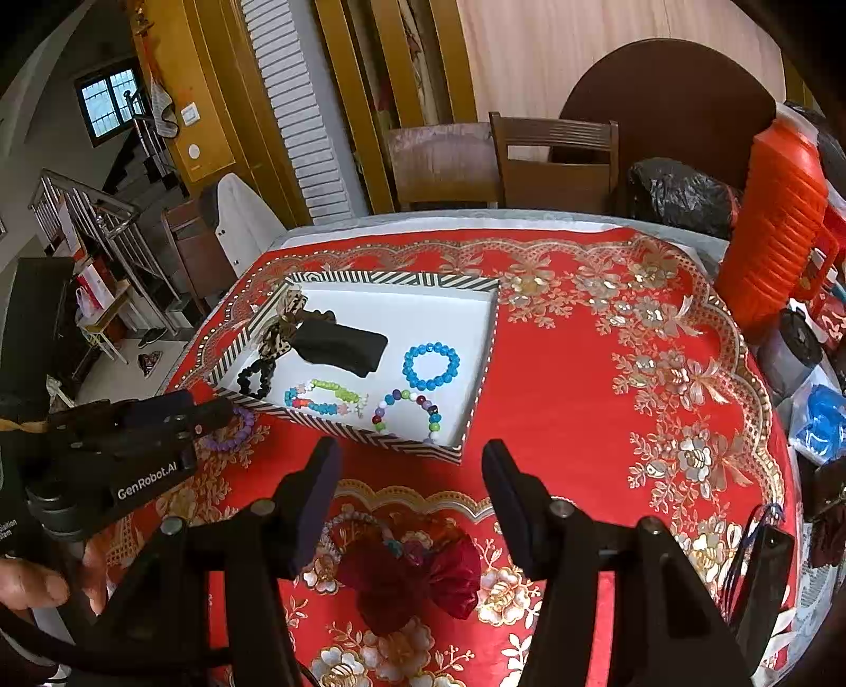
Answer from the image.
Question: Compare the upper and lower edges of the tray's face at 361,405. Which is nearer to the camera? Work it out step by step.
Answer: Normal (right, down, forward): x=-0.14, y=-0.69, z=-0.71
Result: Lower

